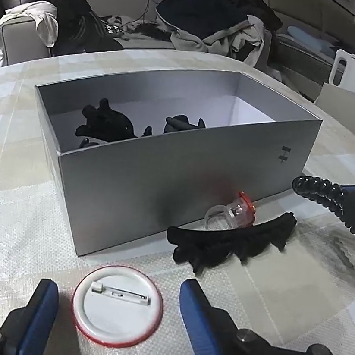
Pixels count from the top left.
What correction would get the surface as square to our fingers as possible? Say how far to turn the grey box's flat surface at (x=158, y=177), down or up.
Turn it 30 deg up.

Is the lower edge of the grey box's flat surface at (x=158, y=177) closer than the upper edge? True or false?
False.

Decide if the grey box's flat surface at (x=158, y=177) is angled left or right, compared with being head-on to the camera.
Right.

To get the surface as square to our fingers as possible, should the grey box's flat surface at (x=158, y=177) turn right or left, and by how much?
Turn it 22 deg left.

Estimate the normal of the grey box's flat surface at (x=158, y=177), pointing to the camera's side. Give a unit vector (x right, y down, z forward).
x=0.49, y=0.56, z=-0.67

